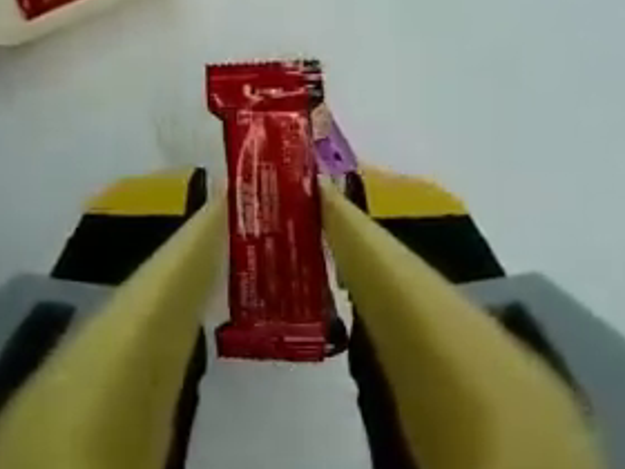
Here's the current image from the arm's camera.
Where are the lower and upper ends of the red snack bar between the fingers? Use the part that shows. [292, 363] and [260, 62]
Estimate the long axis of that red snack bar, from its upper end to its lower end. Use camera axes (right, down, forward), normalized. [0.13, 0.98, -0.14]
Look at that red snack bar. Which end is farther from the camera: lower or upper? The upper end.
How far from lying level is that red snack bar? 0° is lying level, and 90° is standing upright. 4 deg.
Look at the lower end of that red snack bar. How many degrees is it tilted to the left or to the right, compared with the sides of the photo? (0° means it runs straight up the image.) 6 deg to the right.
